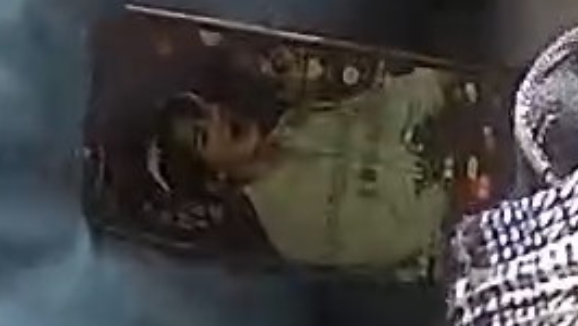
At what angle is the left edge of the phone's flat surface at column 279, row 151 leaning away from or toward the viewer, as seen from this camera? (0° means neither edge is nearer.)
away from the viewer by 20°
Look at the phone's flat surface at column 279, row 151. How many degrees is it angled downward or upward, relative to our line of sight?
downward by 4°
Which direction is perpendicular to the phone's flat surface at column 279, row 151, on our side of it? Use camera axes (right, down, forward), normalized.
[-0.33, 0.07, -0.94]
